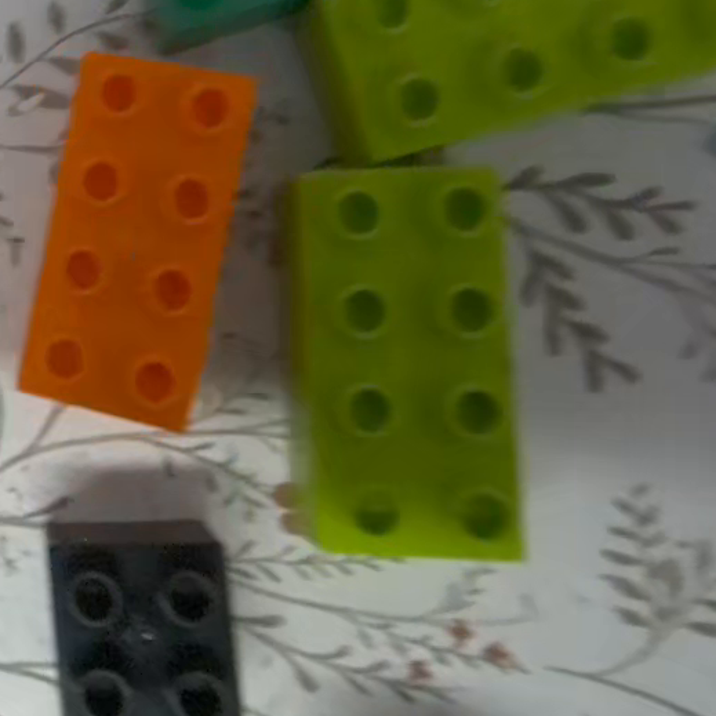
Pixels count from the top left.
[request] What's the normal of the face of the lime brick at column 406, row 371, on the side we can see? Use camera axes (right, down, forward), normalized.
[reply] (0.23, 0.01, -0.97)
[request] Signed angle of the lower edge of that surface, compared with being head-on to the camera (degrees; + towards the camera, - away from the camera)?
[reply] -1
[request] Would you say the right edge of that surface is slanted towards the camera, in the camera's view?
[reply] nope
